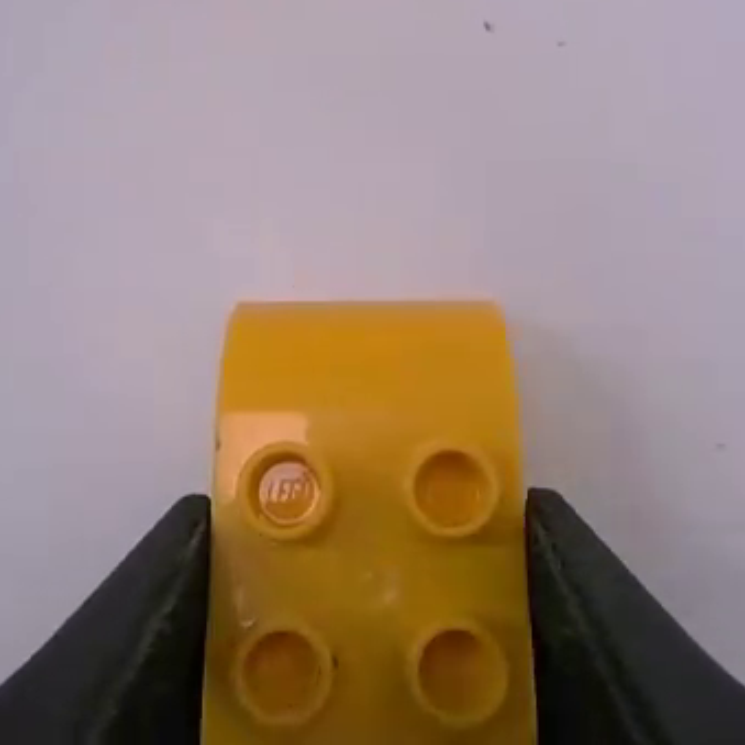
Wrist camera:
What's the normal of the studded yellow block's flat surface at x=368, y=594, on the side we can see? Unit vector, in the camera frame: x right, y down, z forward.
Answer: (0.02, -0.15, -0.99)
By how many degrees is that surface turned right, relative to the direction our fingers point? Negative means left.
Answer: 2
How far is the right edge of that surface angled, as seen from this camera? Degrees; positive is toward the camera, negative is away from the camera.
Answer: -1
